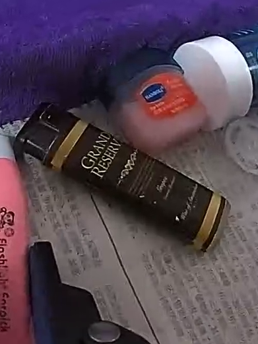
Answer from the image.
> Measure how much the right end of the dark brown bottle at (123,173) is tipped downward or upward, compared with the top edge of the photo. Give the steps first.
Ends: right (219,230); left (25,118)
Result: down by 30°
